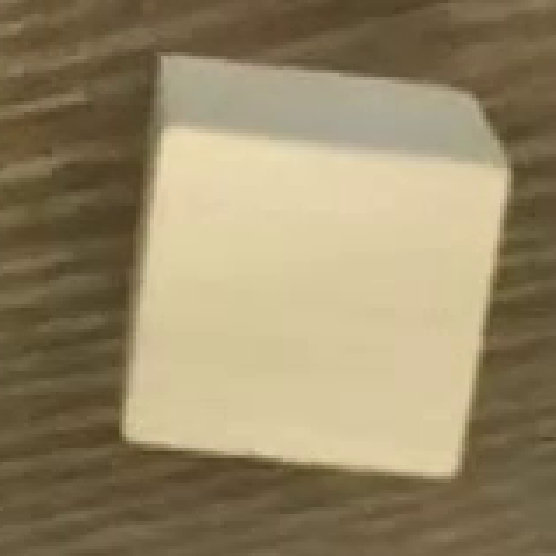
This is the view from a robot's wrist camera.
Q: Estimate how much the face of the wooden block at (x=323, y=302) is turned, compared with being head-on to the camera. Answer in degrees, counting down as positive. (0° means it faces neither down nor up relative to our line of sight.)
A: 18
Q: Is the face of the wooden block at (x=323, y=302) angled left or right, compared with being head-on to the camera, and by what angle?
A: 0 deg.
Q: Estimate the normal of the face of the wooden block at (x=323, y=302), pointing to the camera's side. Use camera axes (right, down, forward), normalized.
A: (-0.01, 0.31, -0.95)
